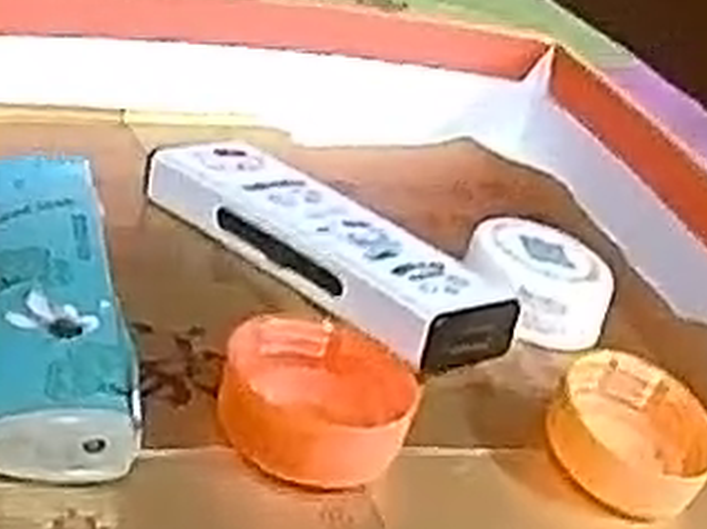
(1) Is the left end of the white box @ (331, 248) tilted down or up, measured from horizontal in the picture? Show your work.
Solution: Ends: left (154, 150); right (504, 354)
Result: up
